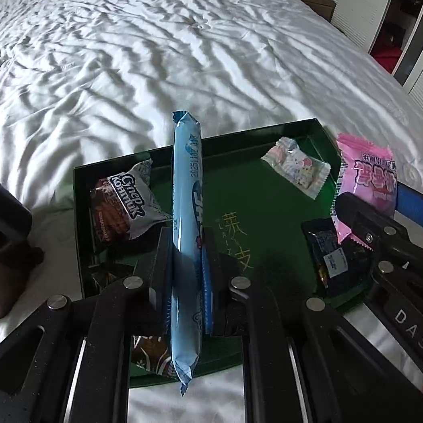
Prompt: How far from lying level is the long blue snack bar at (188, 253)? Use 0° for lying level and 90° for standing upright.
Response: 11 degrees.

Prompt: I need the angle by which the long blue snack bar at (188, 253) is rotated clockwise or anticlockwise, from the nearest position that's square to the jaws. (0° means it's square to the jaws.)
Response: 1 degree clockwise.

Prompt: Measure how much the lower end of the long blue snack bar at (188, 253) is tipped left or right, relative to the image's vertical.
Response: 1 degree left.

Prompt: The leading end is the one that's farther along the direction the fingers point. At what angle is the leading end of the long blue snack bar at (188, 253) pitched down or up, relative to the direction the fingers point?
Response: 53 degrees up.

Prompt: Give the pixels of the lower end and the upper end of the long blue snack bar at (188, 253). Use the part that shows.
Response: (185, 393) and (189, 110)

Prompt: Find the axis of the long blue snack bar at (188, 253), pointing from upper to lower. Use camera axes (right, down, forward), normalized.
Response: [0.02, 0.98, -0.22]

